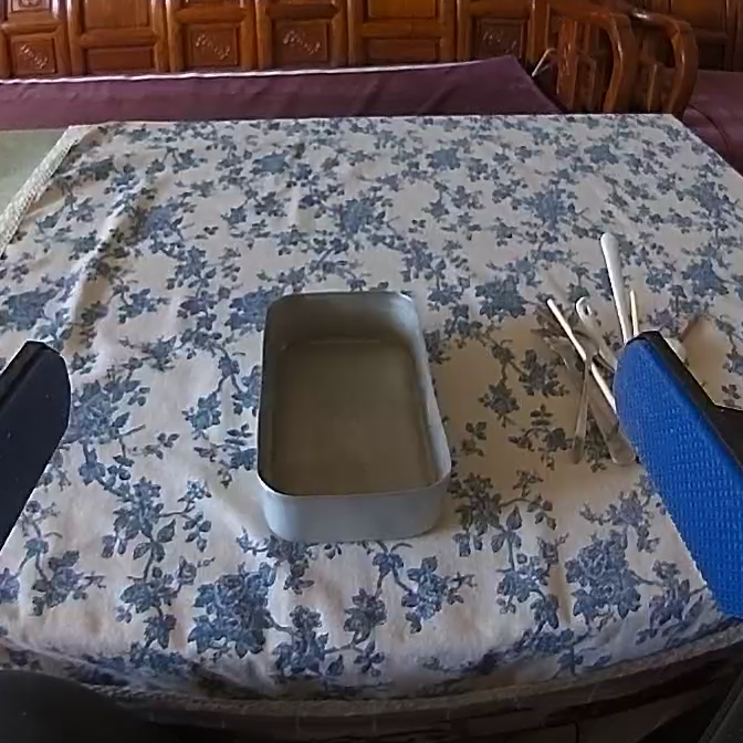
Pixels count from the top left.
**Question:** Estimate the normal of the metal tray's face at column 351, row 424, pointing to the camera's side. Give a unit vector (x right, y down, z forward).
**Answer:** [0.03, -0.71, -0.70]

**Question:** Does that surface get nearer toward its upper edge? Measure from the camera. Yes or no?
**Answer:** No.

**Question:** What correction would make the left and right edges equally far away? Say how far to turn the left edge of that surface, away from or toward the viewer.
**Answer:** Turn it 1 deg away from the viewer.

